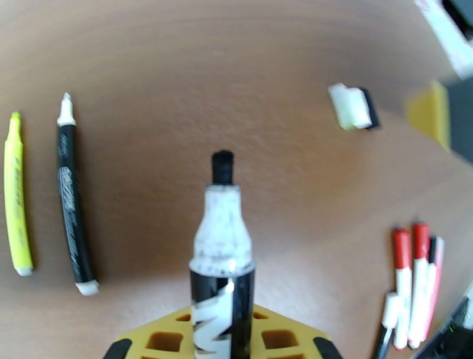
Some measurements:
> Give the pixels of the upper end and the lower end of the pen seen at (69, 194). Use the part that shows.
(68, 92) and (90, 295)
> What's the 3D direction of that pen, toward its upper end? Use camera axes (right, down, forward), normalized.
(-0.20, -0.97, 0.11)
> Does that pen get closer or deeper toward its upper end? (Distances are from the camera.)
deeper
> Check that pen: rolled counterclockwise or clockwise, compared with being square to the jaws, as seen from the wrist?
counterclockwise
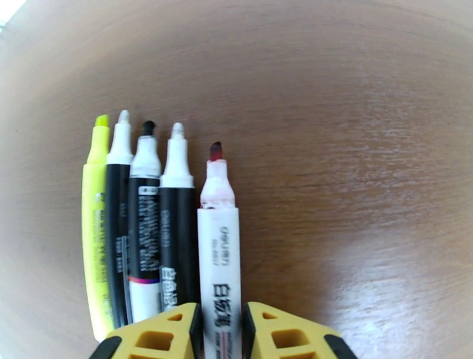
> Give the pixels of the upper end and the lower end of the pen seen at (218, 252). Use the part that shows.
(217, 142) and (221, 358)
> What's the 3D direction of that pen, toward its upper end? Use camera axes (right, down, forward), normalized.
(-0.02, -0.99, 0.17)
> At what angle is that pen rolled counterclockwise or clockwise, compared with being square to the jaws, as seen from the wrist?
1° counterclockwise
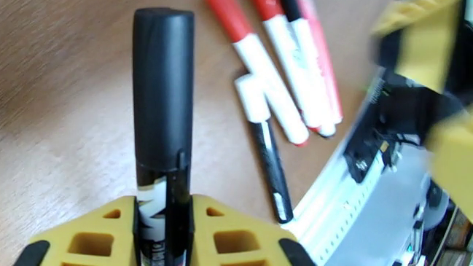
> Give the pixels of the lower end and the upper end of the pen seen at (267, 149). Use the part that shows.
(286, 222) and (245, 75)
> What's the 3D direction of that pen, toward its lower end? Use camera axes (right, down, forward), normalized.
(0.30, 0.87, 0.39)
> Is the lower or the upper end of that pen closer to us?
the upper end
